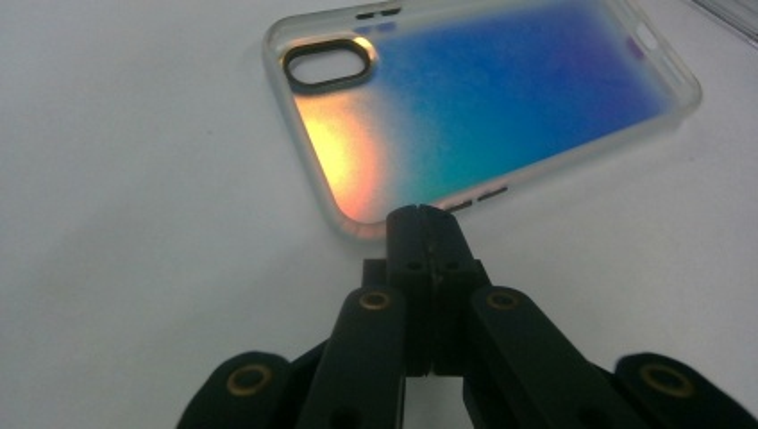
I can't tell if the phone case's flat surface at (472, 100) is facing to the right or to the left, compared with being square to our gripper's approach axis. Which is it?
right
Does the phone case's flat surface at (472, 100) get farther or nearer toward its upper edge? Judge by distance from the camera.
farther
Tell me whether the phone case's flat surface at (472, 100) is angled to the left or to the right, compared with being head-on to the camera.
right
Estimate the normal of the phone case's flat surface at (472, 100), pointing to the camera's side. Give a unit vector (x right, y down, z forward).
(0.17, -0.33, -0.93)
